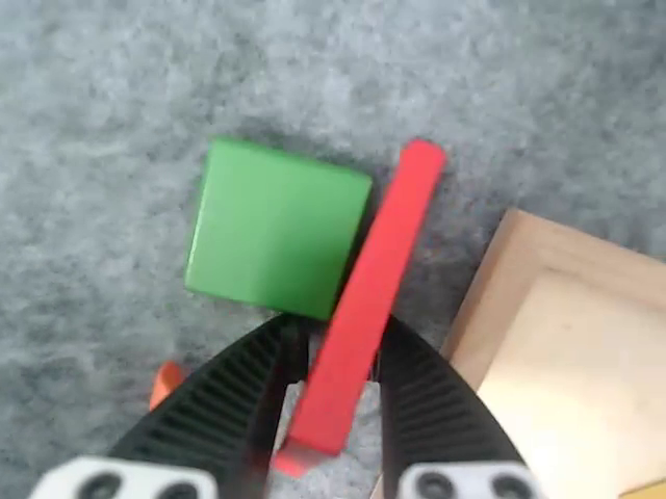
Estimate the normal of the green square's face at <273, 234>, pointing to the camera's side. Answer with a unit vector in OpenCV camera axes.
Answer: (-0.03, 0.31, -0.95)
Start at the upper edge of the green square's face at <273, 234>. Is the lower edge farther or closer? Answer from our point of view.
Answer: Farther
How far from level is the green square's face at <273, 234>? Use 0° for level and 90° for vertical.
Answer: 4 degrees
